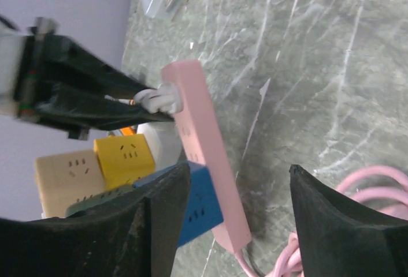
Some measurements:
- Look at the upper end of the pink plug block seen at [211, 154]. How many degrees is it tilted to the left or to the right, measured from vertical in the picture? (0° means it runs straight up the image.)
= Left by 19 degrees
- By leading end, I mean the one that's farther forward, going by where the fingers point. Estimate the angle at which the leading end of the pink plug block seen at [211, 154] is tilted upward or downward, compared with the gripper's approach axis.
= Up by 53 degrees
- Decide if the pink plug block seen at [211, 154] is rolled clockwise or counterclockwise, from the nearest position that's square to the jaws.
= CCW
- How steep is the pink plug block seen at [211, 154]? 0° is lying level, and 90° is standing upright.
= 21 degrees
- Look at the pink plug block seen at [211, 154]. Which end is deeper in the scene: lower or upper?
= Lower
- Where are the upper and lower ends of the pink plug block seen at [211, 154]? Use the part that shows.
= [179, 61] and [244, 249]
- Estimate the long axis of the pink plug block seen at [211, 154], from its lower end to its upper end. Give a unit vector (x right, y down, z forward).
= [-0.32, -0.93, -0.17]
